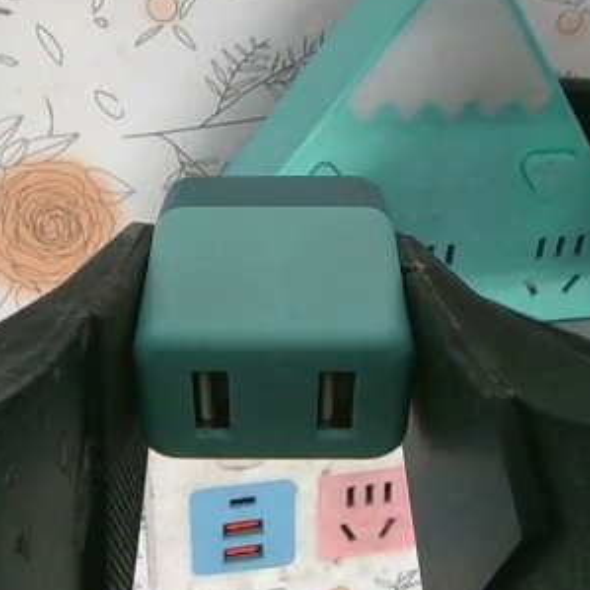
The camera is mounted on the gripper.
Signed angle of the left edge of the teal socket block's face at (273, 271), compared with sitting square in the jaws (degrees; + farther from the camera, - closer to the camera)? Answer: 0
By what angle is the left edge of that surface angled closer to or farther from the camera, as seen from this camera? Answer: 1 deg farther.
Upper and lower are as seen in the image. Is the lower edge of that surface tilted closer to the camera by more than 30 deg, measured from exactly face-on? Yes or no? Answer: Yes.
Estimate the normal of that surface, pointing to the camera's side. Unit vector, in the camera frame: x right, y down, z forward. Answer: x=0.00, y=-0.69, z=-0.72
